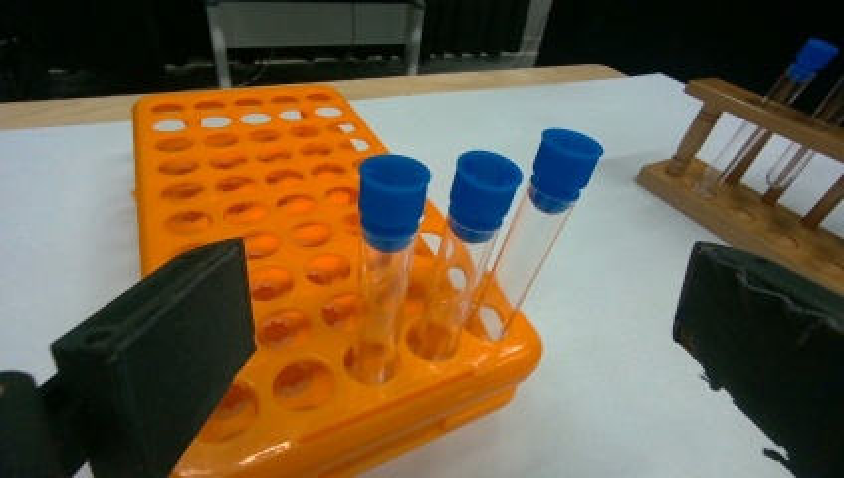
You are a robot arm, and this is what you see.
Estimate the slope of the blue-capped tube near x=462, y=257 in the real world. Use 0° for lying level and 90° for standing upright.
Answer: 86°
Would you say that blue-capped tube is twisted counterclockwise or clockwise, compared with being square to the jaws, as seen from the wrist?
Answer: clockwise
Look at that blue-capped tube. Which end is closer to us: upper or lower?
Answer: the upper end
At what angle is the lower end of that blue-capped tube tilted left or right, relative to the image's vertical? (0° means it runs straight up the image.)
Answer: left by 17°
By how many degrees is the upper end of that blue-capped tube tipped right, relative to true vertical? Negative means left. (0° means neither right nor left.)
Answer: 2
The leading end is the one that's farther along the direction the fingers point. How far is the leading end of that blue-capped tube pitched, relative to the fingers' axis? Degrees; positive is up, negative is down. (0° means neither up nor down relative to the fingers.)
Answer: -64
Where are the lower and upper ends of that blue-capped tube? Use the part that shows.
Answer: x=430, y=360 and x=494, y=154
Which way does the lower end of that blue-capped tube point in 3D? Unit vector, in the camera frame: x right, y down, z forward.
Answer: (-0.15, 0.71, 0.68)
